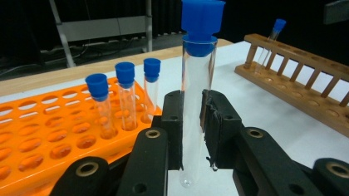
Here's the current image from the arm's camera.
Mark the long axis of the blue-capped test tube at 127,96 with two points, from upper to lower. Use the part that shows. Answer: 124,61 and 130,130
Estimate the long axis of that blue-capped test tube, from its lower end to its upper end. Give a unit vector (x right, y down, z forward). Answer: (0.10, -0.78, -0.62)
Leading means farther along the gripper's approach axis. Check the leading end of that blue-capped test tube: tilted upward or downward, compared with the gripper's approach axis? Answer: Down.
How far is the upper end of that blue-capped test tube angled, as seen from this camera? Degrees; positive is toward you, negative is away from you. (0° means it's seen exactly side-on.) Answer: 40
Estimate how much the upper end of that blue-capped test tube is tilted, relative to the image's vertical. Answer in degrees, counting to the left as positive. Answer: 5
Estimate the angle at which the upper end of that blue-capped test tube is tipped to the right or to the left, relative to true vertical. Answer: Right by 1°.
